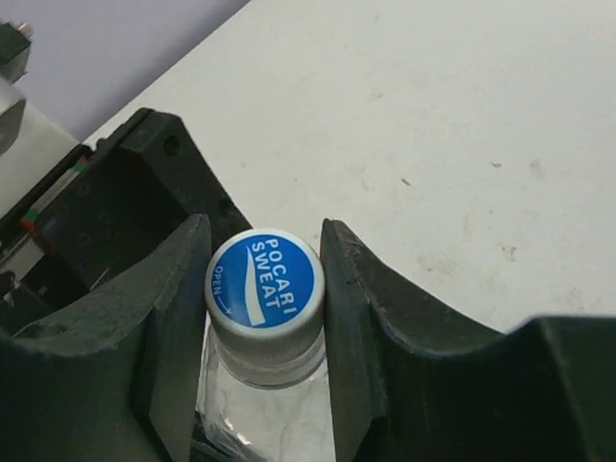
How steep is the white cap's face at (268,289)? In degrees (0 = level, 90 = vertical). 18°
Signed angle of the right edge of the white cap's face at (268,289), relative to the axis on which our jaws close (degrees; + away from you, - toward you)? -1
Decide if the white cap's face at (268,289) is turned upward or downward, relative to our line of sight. up
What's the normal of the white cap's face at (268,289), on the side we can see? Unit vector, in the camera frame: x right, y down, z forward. [0.04, -0.33, -0.94]
